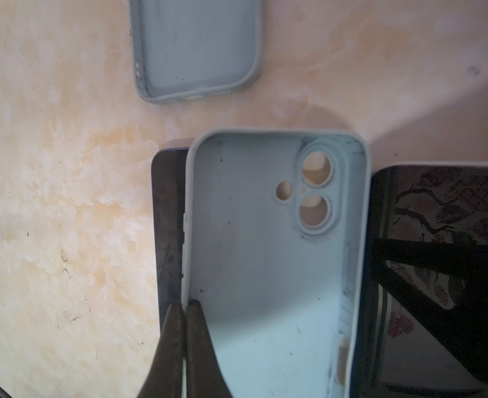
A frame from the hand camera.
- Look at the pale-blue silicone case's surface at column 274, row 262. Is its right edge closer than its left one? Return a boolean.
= False
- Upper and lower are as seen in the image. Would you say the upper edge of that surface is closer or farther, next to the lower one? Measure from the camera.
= Closer.
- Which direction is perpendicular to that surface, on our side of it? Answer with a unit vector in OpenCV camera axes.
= x=0.31, y=0.16, z=-0.94
